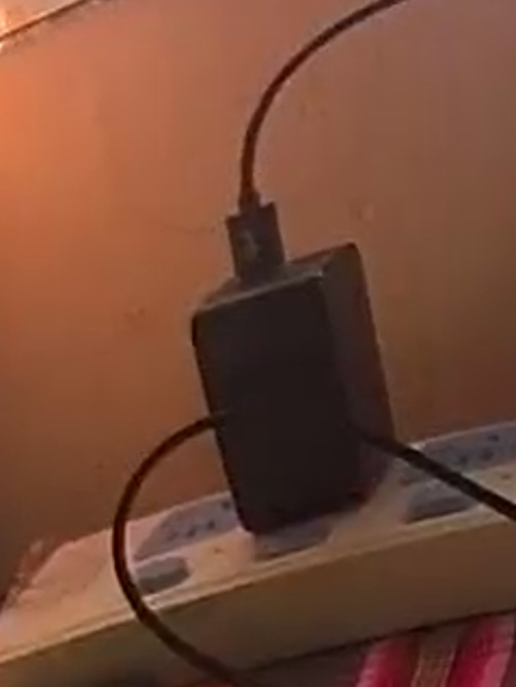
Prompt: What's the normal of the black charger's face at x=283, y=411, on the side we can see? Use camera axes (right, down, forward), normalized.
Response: [-0.17, 0.25, -0.95]

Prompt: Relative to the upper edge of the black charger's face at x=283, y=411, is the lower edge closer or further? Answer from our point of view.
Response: further

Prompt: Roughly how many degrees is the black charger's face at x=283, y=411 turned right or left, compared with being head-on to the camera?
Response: 9° left

